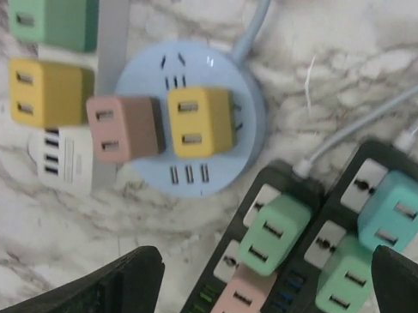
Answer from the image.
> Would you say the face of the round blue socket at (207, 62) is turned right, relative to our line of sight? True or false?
False
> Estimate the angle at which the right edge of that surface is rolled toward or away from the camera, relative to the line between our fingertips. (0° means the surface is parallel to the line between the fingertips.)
Toward by 11 degrees
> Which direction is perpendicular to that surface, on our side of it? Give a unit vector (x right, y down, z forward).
(-0.37, 0.15, -0.92)
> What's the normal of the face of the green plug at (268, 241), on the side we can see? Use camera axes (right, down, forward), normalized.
(-0.39, 0.08, -0.92)
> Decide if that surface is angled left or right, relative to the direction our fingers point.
Left
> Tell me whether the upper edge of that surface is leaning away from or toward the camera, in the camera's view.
Toward
